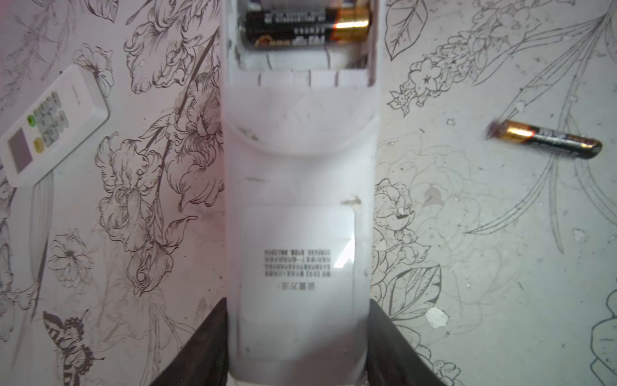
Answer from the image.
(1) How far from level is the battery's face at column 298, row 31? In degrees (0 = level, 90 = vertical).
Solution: 28 degrees
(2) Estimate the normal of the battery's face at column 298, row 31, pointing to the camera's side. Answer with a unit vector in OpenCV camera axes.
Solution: x=0.02, y=0.42, z=-0.91
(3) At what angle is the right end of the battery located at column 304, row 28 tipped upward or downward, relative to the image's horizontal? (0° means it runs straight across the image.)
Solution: up by 3 degrees
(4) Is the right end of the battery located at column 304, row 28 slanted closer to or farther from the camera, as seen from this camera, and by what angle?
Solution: 0 degrees
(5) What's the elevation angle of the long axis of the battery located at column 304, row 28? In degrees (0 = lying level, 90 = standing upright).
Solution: 12 degrees
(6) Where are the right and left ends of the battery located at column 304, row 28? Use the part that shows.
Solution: column 370, row 24 and column 240, row 32
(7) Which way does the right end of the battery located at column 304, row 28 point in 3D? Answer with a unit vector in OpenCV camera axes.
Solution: x=1.00, y=-0.02, z=0.01
